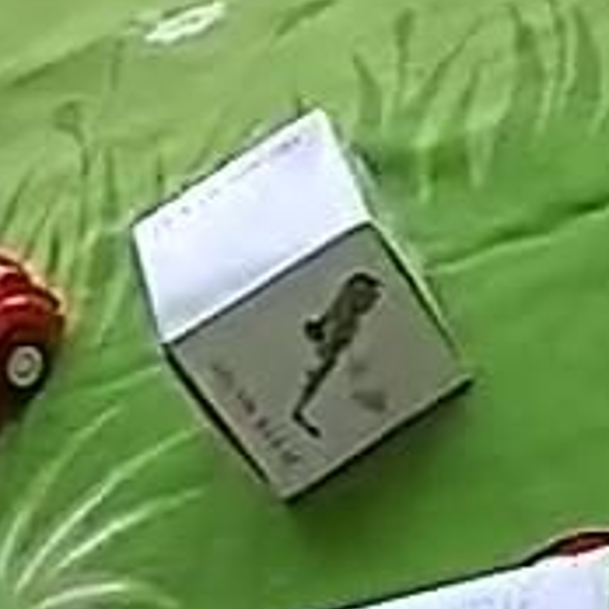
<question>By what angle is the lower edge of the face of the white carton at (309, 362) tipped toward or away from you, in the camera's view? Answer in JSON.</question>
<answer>{"direction": "away", "degrees": 31}</answer>
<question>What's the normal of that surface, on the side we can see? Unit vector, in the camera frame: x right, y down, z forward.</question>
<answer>(0.18, 0.49, -0.85)</answer>
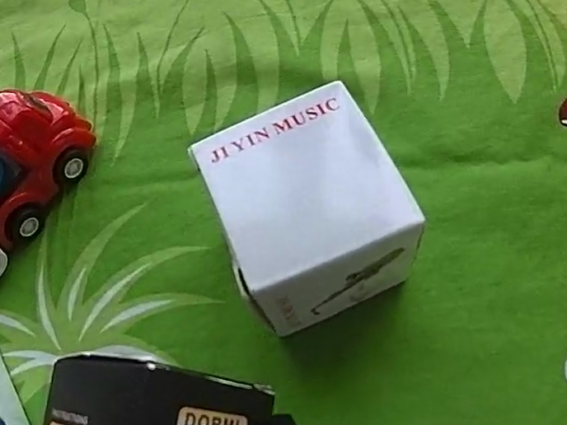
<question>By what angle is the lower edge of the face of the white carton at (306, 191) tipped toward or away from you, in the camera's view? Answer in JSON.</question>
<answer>{"direction": "toward", "degrees": 26}</answer>
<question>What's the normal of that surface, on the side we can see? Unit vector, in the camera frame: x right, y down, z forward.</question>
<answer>(-0.12, -0.41, -0.91)</answer>
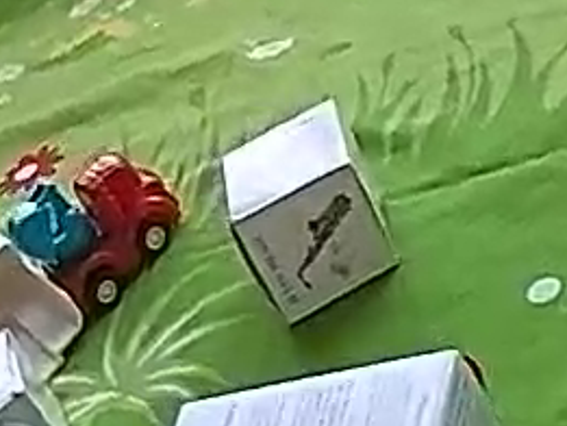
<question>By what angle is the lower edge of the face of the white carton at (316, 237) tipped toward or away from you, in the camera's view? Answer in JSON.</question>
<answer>{"direction": "away", "degrees": 30}</answer>
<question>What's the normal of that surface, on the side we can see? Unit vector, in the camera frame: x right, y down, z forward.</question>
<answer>(0.10, 0.48, -0.87)</answer>
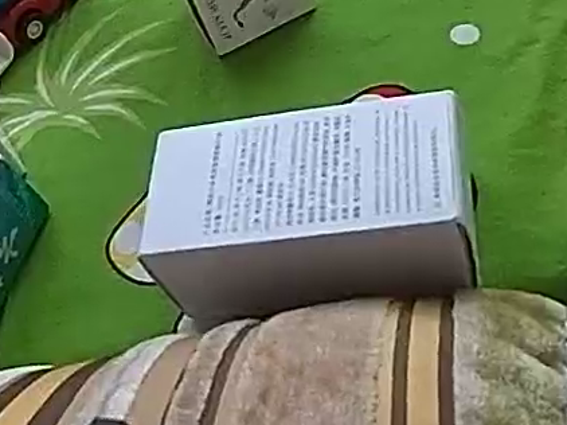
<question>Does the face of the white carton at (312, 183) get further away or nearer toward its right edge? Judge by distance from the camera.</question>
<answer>Nearer</answer>
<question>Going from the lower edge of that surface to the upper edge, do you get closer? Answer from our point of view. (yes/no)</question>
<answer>No</answer>
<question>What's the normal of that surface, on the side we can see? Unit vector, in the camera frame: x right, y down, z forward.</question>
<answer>(-0.30, -0.53, -0.79)</answer>
